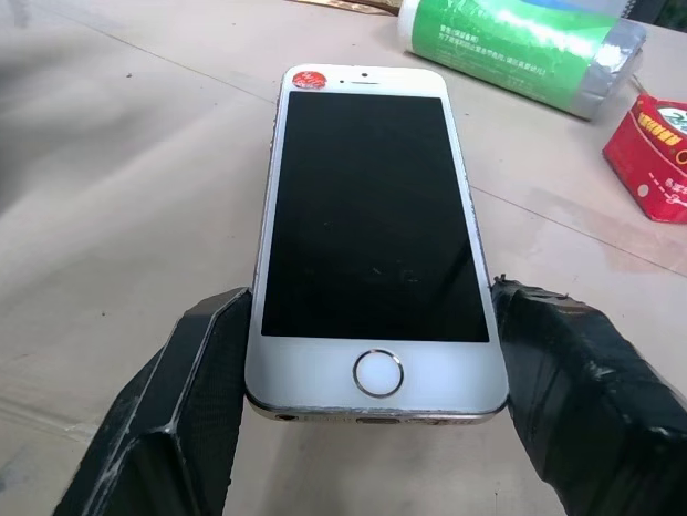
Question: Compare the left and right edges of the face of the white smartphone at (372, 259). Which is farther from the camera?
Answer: the right edge

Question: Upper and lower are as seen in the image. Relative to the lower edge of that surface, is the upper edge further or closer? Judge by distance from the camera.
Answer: further

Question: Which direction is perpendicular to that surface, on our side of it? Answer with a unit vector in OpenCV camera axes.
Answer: x=0.08, y=-0.60, z=-0.80

